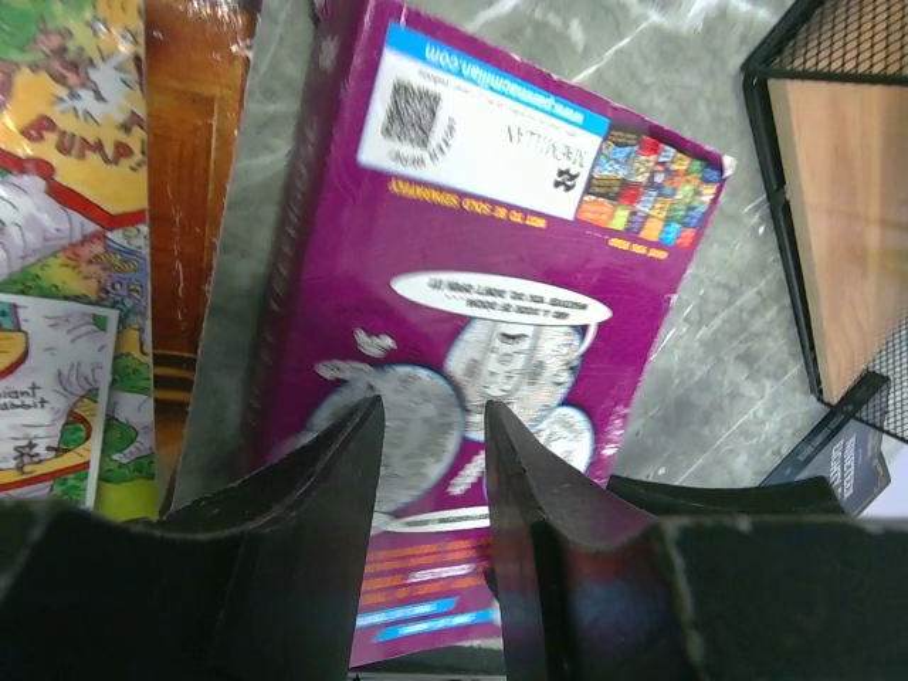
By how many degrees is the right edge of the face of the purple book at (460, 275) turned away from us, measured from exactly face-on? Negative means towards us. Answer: 30
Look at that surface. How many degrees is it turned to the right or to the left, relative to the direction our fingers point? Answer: to the right by 30 degrees
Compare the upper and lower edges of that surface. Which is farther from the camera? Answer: the lower edge
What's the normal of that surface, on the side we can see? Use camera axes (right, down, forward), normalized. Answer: x=0.47, y=0.42, z=-0.78
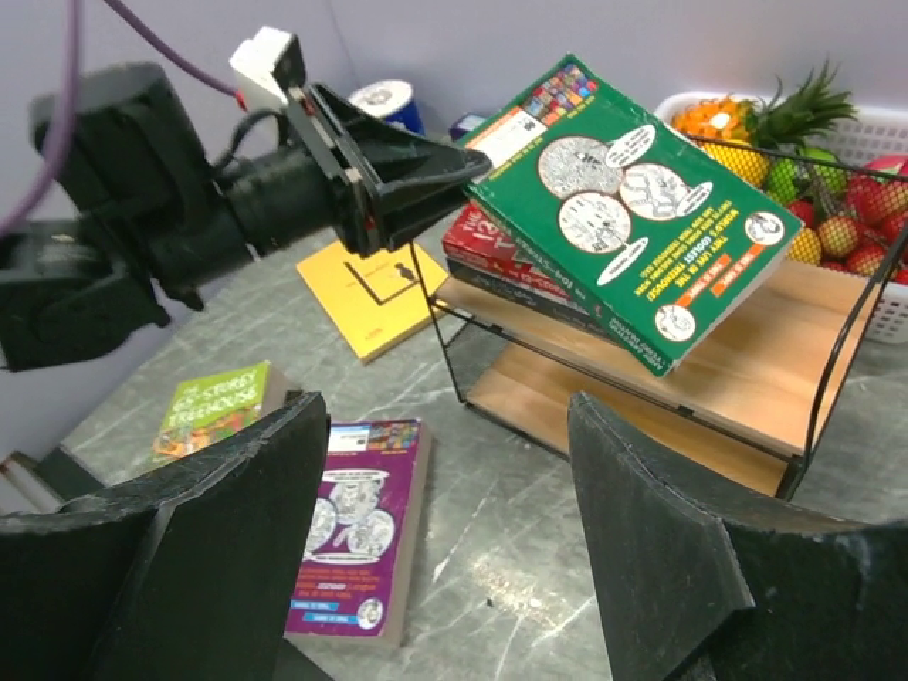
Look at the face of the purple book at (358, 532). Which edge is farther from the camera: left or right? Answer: the left edge
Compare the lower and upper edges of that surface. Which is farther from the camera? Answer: the upper edge
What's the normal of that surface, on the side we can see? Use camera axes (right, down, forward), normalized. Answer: x=-0.30, y=-0.61, z=-0.73
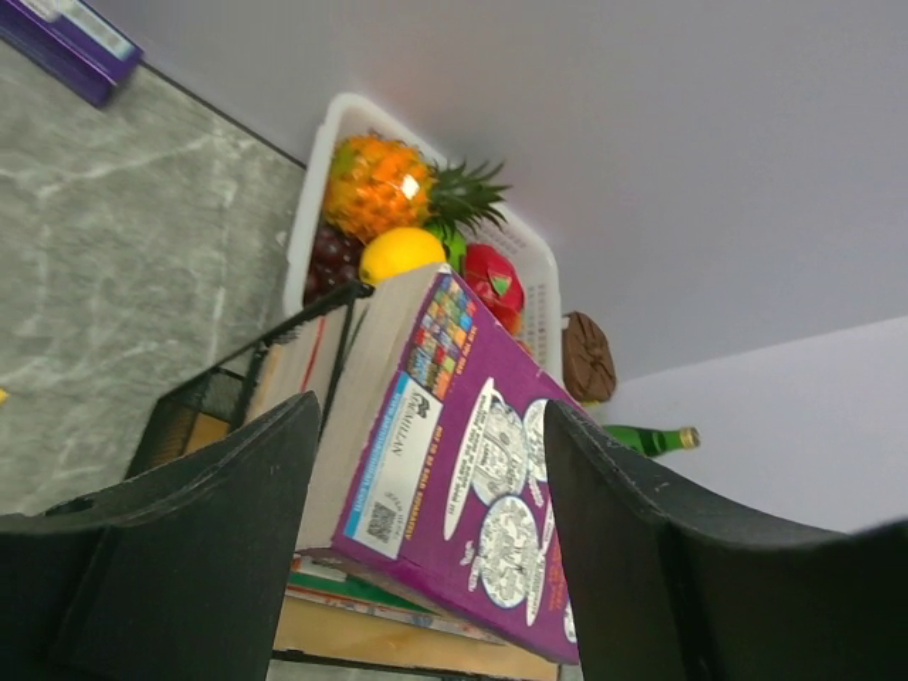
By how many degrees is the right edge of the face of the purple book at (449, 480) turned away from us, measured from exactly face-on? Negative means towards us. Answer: 51
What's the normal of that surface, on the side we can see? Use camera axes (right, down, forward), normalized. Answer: x=0.79, y=-0.12, z=-0.60
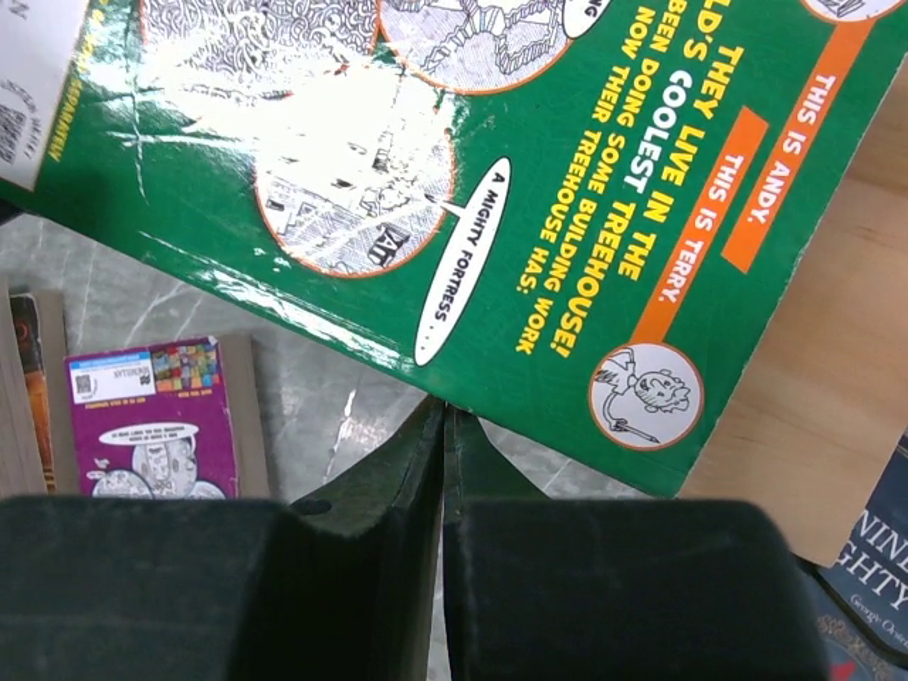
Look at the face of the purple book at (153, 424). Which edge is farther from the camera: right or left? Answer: the left edge
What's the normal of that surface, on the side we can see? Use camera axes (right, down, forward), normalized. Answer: x=-0.26, y=0.04, z=-0.97
